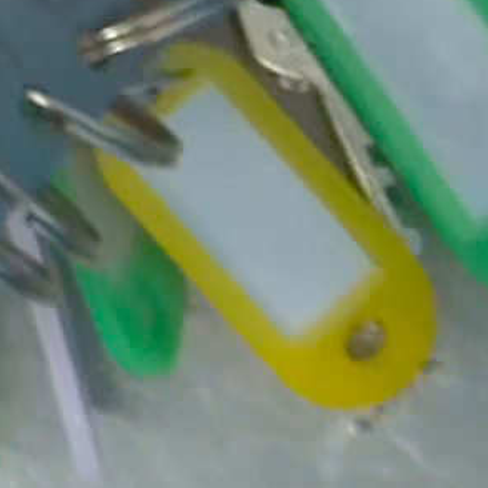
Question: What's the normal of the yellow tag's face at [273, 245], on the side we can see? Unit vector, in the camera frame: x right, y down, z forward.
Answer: [0.37, 0.35, -0.86]

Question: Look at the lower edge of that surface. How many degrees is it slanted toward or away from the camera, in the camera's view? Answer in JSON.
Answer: {"direction": "away", "degrees": 22}

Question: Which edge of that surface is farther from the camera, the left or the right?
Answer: right

